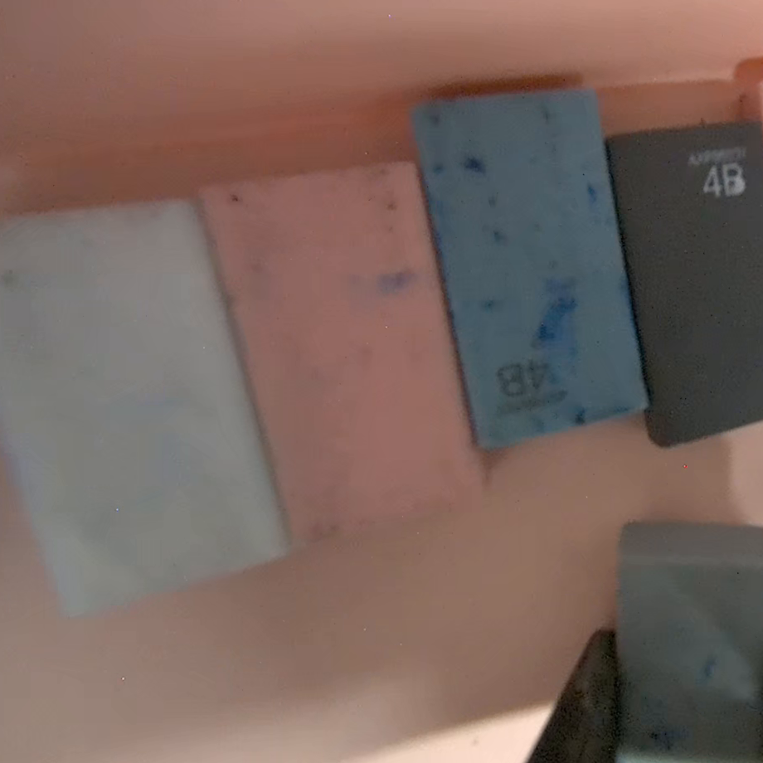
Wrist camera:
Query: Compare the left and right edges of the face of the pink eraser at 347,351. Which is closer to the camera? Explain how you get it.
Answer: Normal (right, down, forward): (-0.20, 0.19, -0.96)
Result: the right edge
